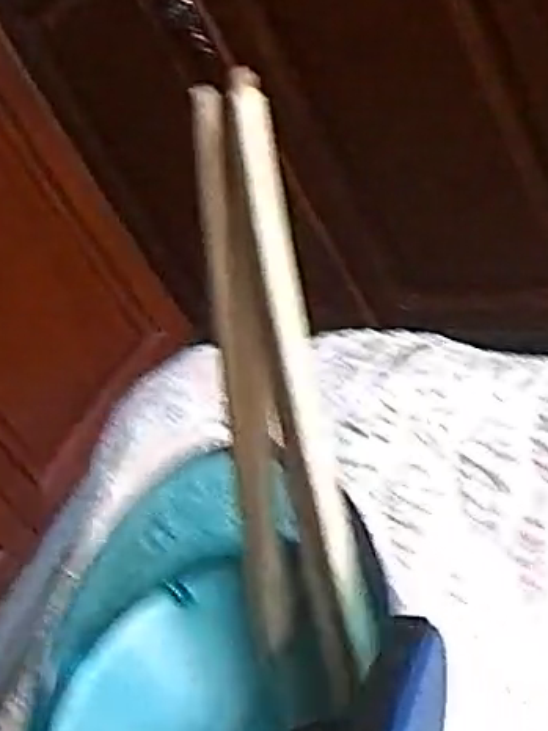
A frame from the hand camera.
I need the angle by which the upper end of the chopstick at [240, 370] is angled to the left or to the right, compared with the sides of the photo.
left by 7°
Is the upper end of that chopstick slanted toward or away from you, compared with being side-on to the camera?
toward
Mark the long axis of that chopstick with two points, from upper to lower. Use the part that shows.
[217, 85] and [283, 653]
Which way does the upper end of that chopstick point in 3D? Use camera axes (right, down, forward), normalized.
x=-0.09, y=-0.89, z=-0.44
